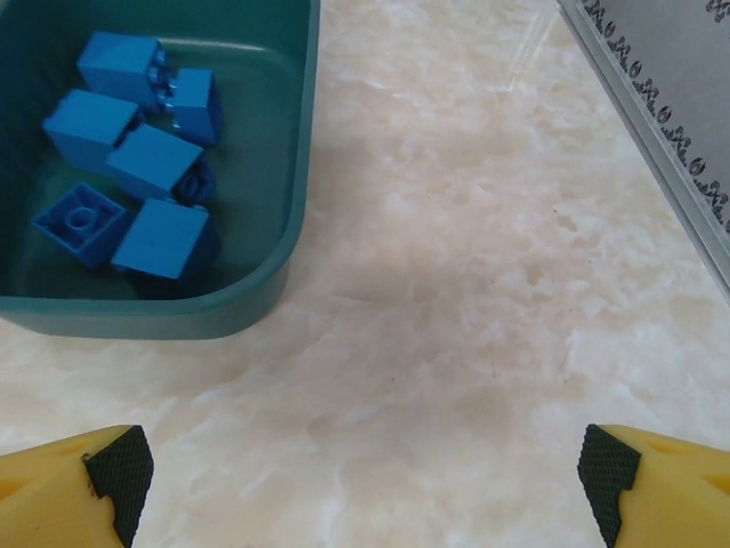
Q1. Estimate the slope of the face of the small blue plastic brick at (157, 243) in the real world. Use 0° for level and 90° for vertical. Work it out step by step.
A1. Normal (right, down, forward): [0.11, -0.46, -0.88]
Up: [0.10, -0.47, -0.88]
Result: 1 degree

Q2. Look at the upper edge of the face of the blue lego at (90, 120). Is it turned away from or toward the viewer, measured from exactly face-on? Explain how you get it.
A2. Normal (right, down, forward): [0.10, -0.46, -0.88]
Result: away

